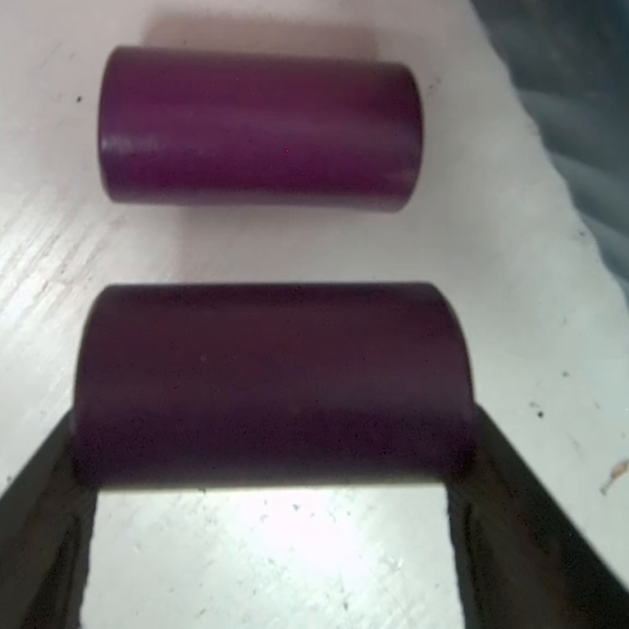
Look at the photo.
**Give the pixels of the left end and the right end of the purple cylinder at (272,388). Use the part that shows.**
(74,392) and (471,383)

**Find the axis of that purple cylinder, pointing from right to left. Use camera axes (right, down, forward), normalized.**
[-0.99, 0.03, -0.14]

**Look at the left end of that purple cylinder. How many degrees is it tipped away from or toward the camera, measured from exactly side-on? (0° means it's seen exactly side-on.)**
4° toward

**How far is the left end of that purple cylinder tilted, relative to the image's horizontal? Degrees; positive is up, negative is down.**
-1

